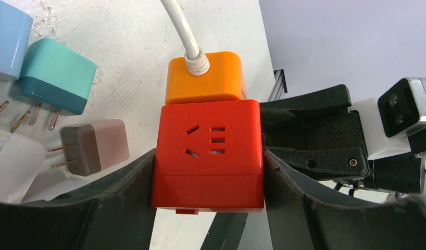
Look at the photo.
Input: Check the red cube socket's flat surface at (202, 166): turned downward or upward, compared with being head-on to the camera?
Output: up
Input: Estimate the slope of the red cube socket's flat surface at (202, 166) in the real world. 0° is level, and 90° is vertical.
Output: 68 degrees
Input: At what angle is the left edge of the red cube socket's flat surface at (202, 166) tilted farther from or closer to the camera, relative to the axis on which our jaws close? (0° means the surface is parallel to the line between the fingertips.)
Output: 6 degrees farther
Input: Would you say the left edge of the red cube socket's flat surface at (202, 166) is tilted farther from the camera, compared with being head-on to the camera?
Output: yes
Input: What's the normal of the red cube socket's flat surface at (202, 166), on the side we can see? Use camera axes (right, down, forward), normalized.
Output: x=-0.13, y=-0.35, z=-0.93
